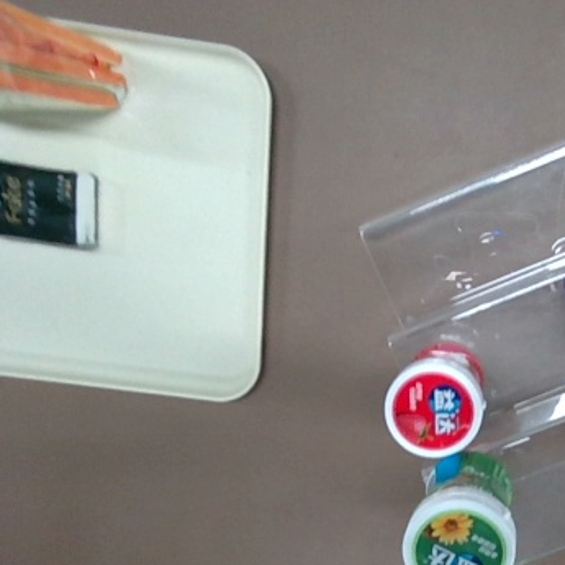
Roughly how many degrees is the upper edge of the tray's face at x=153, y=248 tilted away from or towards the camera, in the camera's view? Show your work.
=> Normal (right, down, forward): [-0.33, 0.06, -0.94]
Result: towards the camera by 1°
